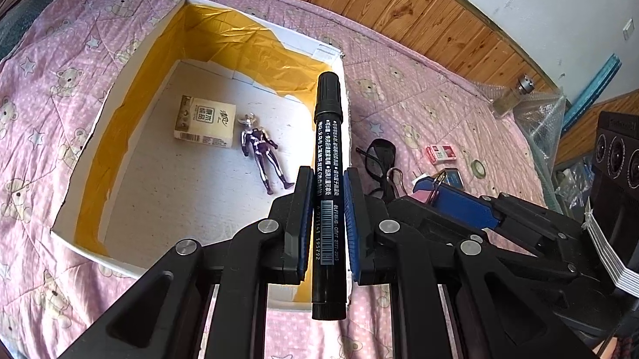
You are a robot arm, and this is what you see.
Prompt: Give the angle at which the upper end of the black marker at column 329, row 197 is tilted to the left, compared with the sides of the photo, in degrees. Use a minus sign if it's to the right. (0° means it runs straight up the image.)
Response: 0

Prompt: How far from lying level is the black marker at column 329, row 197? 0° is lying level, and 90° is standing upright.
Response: 1°.

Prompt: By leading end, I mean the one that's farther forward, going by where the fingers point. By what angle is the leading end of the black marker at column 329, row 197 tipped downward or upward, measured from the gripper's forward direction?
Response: Up by 34°.

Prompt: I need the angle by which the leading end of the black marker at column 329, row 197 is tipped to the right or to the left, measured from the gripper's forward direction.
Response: 0°.

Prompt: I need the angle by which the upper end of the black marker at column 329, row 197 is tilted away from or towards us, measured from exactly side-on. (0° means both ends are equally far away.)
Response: Away by 26°.

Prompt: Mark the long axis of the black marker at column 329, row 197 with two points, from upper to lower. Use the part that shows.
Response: column 329, row 71 and column 328, row 320

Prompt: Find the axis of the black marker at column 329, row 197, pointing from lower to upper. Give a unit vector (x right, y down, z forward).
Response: (0.02, -0.91, 0.42)

